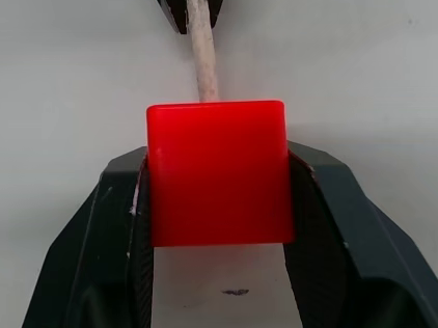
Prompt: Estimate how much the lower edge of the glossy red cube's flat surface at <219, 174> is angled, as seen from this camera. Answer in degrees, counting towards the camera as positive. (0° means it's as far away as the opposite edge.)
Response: 3

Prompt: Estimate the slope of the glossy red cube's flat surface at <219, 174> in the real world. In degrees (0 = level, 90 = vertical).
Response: 5 degrees

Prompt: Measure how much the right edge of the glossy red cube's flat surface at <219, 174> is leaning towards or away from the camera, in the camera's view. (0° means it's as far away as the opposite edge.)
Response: away from the camera by 2 degrees

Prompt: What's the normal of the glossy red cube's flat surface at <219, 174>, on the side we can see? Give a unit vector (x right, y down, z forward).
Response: (0.04, -0.07, -1.00)

